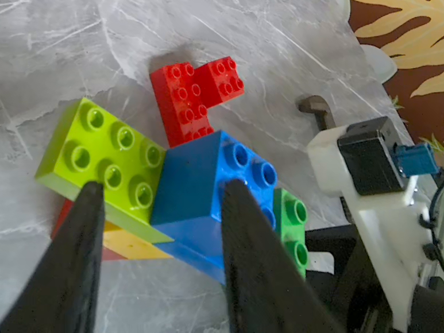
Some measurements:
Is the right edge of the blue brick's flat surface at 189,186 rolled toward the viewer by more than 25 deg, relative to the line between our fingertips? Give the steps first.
Normal (right, down, forward): [-0.69, -0.34, -0.64]
Line between the fingertips: [0.99, -0.03, 0.14]
Result: yes
